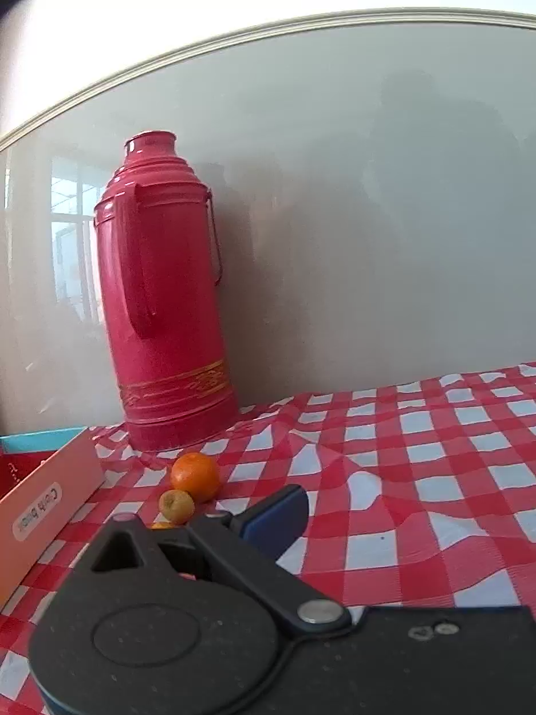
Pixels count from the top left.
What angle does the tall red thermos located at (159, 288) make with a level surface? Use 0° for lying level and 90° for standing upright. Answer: 87 deg
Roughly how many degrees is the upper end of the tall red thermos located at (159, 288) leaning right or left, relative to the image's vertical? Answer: 7 deg left
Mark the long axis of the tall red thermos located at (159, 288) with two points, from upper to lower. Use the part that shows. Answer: (152, 130) and (191, 444)
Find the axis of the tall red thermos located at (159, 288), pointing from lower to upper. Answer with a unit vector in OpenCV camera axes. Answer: [-0.16, -0.96, -0.23]
